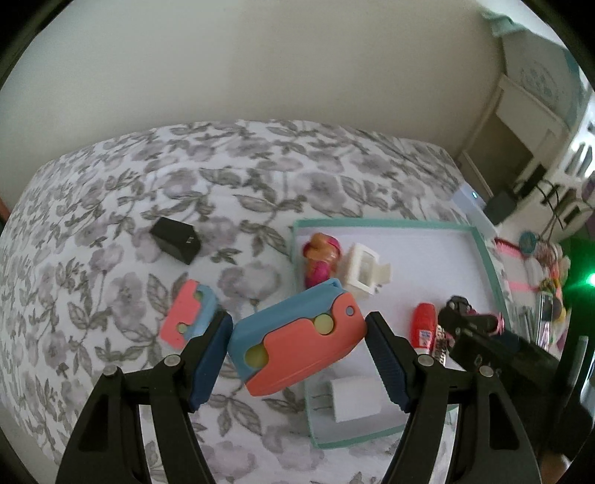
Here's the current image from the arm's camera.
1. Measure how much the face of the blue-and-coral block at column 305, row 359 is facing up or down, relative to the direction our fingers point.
up by 35°
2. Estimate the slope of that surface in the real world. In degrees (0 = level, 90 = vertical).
9°
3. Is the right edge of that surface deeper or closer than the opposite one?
deeper
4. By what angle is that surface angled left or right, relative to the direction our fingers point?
right by 8°
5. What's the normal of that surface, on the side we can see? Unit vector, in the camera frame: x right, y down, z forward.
(0.13, -0.38, -0.91)
